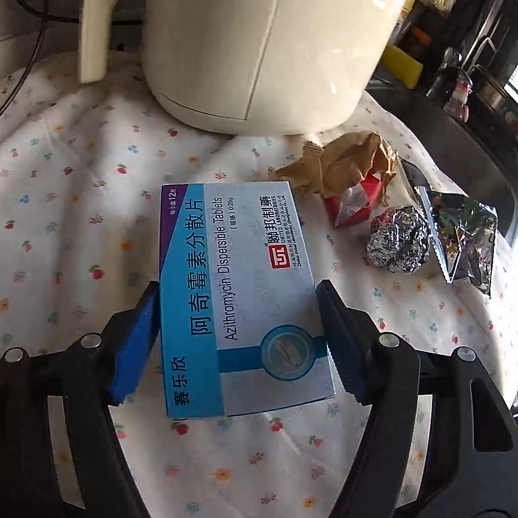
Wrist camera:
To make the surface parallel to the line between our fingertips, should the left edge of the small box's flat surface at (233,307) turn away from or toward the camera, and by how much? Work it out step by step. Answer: Normal (right, down, forward): [0.16, -0.41, -0.90]
Line between the fingertips: [1.00, 0.00, 0.09]
Result: turn it 5 deg away from the camera
